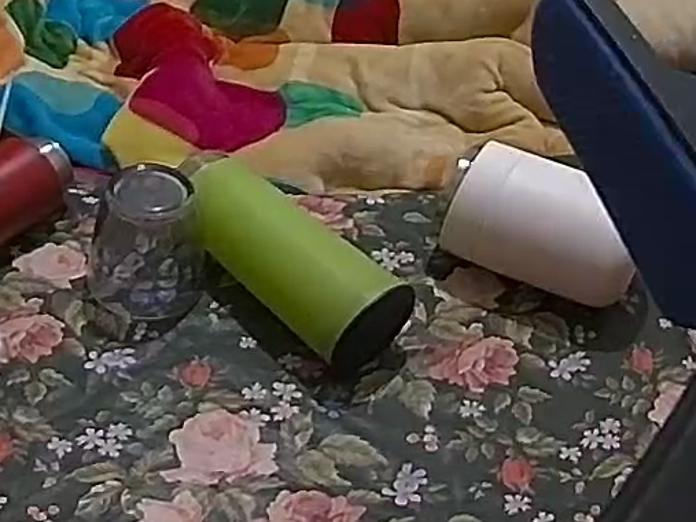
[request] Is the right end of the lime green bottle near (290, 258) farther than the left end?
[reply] No
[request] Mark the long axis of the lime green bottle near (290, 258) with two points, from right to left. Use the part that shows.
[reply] (388, 347) and (195, 166)
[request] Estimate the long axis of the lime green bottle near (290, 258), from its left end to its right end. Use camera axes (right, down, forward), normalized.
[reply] (0.65, 0.60, -0.46)
